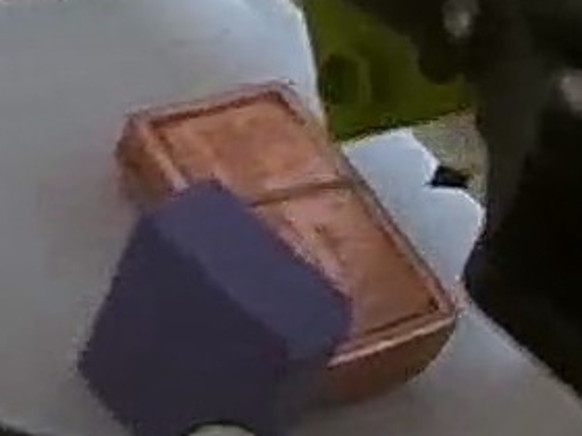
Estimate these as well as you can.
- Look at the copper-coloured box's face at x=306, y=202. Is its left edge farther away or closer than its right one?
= closer
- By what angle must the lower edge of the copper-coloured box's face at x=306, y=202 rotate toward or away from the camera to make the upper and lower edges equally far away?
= turn it away from the camera by 49 degrees
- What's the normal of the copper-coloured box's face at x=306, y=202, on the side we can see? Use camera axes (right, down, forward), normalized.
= (0.31, -0.71, -0.63)
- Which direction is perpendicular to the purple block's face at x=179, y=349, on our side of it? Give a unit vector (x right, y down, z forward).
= (-0.59, 0.34, -0.73)
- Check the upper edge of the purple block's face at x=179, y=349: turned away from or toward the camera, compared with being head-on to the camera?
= toward
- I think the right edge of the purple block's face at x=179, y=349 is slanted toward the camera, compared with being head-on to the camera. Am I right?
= yes
